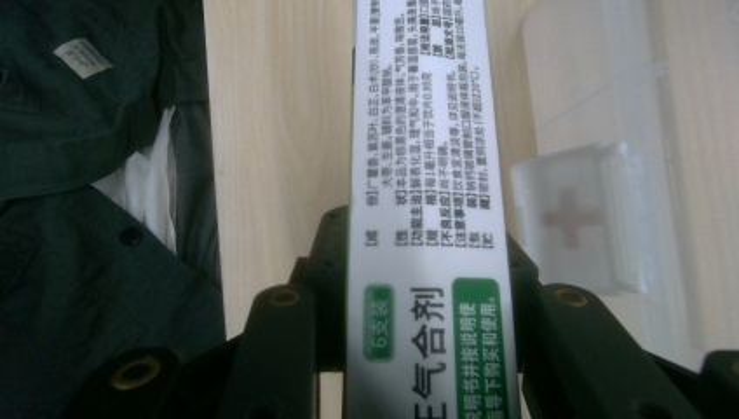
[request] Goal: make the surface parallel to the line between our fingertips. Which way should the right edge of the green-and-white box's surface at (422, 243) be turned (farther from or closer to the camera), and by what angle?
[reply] turn it 2 deg closer to the camera
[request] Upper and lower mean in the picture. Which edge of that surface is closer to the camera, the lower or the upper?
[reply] lower
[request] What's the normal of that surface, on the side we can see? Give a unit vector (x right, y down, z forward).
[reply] x=0.05, y=-0.29, z=-0.96
